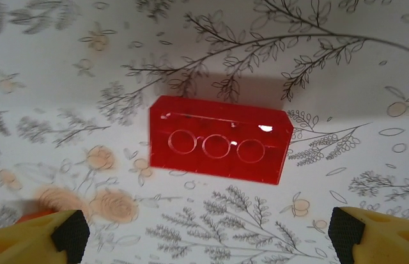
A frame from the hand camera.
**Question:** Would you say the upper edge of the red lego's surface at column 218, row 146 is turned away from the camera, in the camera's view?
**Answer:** Nope.

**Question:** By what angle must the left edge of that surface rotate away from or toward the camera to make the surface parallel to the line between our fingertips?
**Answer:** Turn it toward the camera by 7°.

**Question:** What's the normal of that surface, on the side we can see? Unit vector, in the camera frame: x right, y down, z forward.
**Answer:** (-0.13, 0.44, -0.89)

